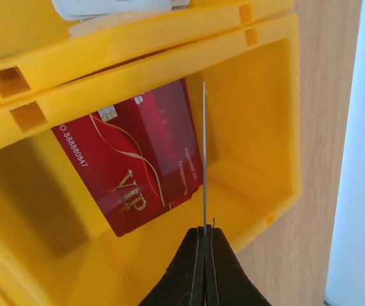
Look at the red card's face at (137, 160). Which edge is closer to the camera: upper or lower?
Upper.

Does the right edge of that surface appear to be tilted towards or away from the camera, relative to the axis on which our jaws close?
Away.

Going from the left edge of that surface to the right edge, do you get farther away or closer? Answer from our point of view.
Farther away.

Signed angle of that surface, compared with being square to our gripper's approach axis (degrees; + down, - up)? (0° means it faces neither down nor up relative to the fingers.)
-6

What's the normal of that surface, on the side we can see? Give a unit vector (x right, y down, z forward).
(0.57, 0.27, -0.78)

